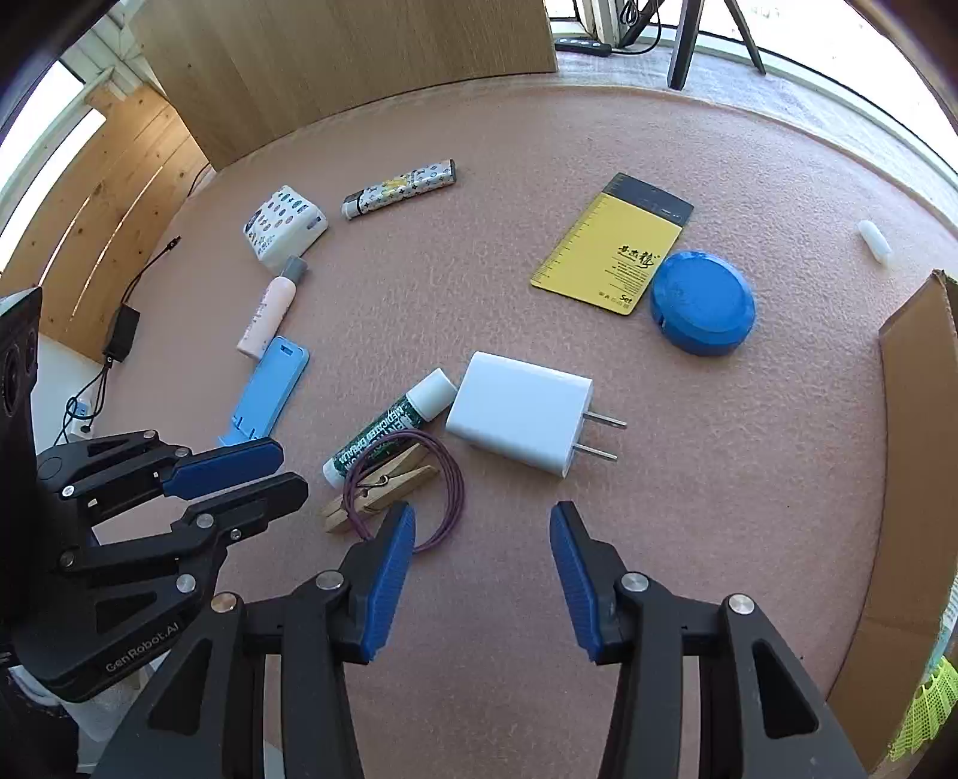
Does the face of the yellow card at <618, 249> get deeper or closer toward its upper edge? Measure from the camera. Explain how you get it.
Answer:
Normal (right, down, forward): [-0.27, -0.33, -0.90]
Result: Deeper
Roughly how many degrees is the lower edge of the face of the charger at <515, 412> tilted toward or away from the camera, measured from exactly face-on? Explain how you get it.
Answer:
Normal (right, down, forward): [-0.29, -0.32, -0.90]
Result: 16 degrees toward
